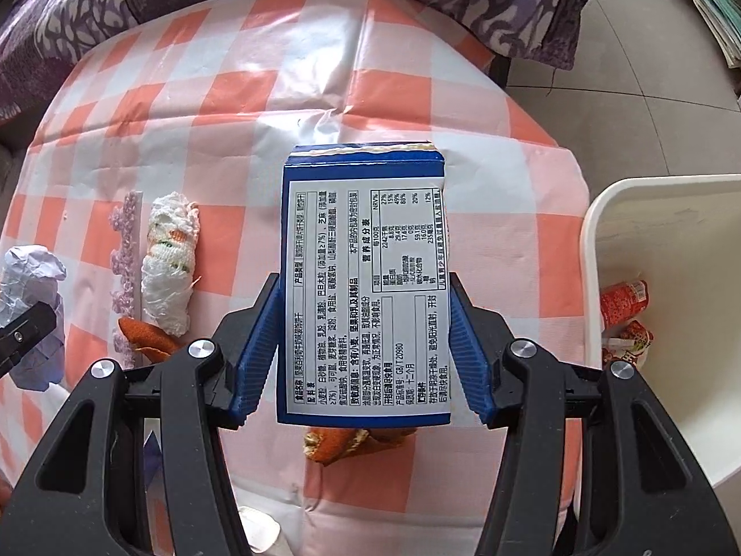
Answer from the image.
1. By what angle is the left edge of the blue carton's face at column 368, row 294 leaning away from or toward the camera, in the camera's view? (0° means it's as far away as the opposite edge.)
Away by 3°
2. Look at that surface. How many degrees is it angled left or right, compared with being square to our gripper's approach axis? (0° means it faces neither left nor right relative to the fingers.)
Left by 5°
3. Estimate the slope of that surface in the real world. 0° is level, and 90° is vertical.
8°
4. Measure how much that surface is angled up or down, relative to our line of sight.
Up by 2°
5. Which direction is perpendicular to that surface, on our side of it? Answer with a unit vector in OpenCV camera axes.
x=-0.05, y=-0.08, z=-1.00
